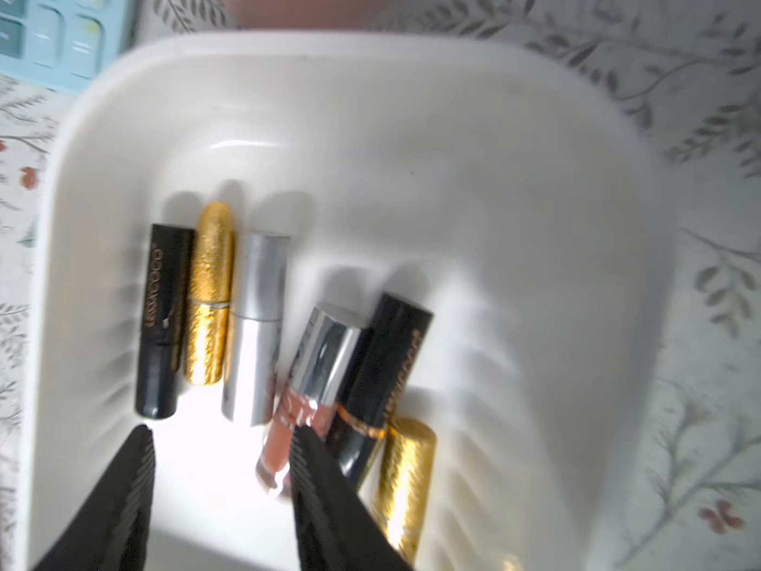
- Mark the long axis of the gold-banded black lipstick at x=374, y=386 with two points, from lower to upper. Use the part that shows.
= x=336, y=477 and x=410, y=302
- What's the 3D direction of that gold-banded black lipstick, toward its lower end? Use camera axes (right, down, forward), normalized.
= x=-0.40, y=0.92, z=0.04
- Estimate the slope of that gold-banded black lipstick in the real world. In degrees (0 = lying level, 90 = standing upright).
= 4 deg
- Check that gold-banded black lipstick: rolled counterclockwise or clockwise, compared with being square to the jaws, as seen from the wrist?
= clockwise
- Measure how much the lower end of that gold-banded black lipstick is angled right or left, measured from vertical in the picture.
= 23 deg left
